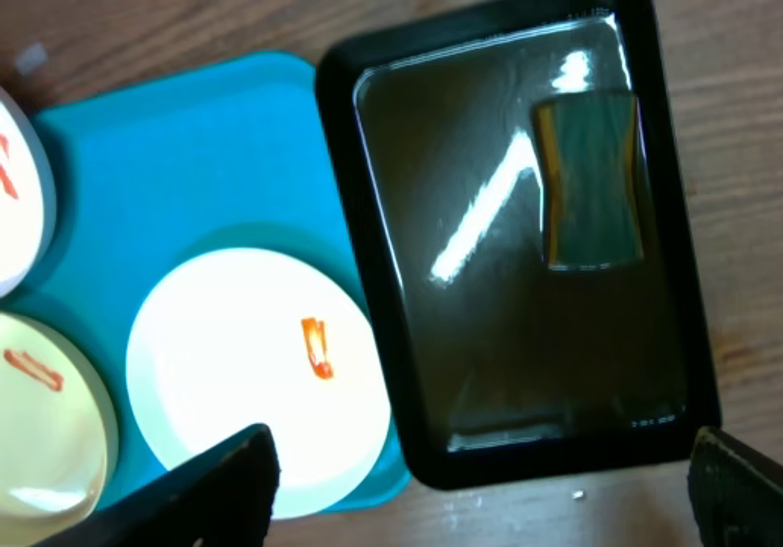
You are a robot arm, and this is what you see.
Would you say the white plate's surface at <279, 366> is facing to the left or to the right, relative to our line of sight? To the left
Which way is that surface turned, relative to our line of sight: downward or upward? Downward
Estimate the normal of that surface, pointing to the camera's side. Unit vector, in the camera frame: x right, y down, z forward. [-0.28, 0.15, -0.95]
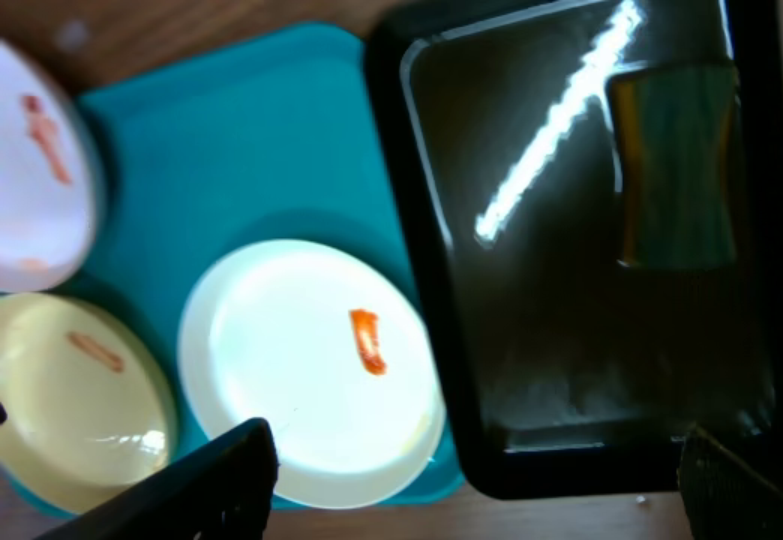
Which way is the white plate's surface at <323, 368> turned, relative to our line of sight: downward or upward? Downward
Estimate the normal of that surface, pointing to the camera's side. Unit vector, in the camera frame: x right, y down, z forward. [-0.36, 0.24, -0.90]
